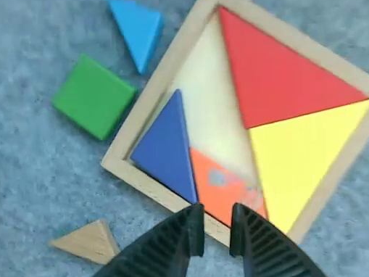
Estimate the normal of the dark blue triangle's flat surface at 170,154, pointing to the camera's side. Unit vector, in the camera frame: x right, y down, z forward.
[-0.20, -0.02, -0.98]
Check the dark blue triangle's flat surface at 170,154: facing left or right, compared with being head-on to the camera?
left
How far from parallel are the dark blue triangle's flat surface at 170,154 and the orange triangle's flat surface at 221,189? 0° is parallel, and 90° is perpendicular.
1 degree
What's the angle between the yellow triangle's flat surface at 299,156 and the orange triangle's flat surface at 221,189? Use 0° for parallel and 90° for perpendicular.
1 degree
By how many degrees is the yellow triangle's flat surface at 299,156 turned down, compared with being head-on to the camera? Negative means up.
3
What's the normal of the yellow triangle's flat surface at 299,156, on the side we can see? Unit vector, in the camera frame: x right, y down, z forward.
[-0.17, -0.01, -0.99]
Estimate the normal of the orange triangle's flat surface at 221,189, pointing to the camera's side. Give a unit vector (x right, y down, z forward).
[-0.18, -0.01, -0.98]
